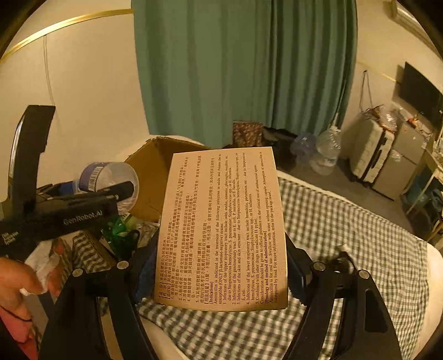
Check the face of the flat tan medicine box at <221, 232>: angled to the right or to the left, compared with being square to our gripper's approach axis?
To the left

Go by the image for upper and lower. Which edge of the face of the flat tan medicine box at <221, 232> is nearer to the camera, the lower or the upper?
The lower edge

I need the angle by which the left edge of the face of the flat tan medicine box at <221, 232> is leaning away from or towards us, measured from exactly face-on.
Away from us by 7°

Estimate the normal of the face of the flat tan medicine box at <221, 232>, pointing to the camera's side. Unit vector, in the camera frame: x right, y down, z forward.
[-0.12, -0.50, -0.86]

